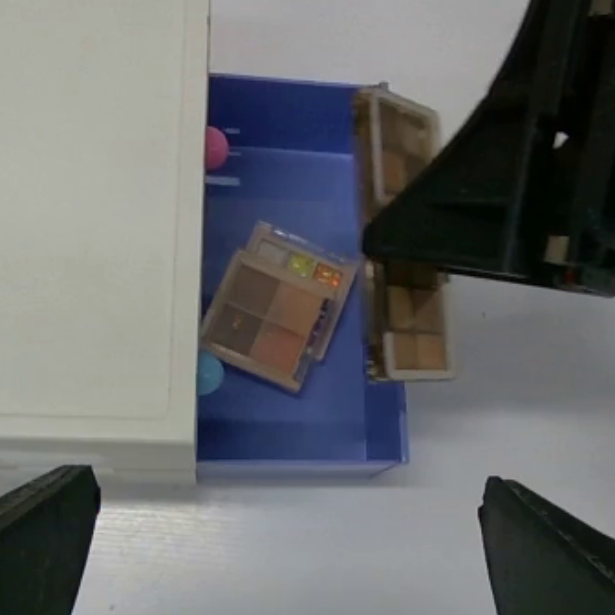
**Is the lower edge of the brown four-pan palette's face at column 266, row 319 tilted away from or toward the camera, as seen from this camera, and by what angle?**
18° toward.

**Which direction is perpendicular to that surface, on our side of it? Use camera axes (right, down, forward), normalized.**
x=0.19, y=-0.32, z=-0.93

